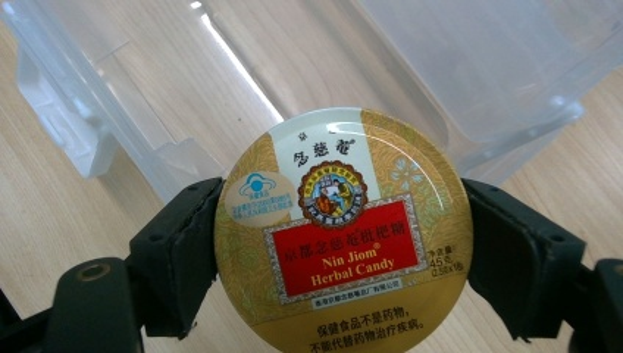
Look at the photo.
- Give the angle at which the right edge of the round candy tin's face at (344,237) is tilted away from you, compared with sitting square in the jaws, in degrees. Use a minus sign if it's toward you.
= 1
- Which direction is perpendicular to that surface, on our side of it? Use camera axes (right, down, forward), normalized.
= (0.02, 0.00, -1.00)
